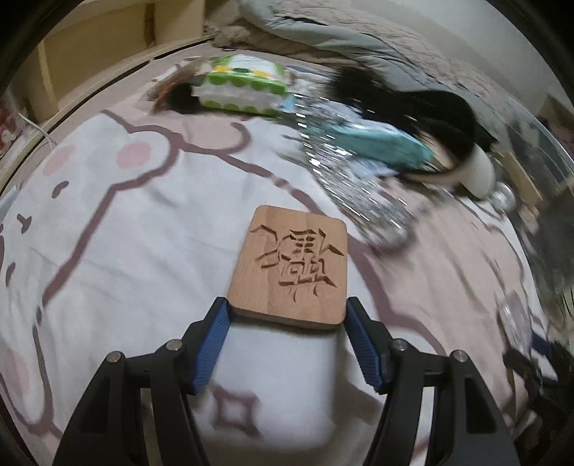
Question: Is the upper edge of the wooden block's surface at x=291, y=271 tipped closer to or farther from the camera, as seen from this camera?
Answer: farther

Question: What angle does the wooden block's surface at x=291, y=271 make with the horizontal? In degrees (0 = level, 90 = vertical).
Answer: 4°

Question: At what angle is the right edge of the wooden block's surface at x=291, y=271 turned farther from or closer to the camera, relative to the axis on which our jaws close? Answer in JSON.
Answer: {"direction": "farther", "degrees": 2}

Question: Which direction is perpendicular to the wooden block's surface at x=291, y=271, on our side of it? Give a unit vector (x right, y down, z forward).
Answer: (0.06, -0.61, -0.79)

